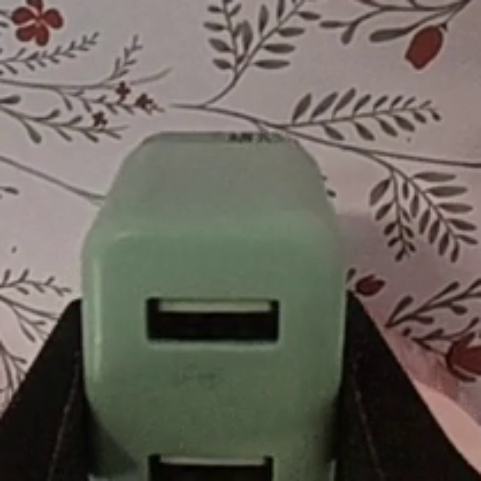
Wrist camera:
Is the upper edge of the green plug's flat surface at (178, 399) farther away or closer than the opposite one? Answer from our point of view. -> closer
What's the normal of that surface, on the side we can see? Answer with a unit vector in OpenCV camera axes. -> (0.04, 0.35, -0.94)
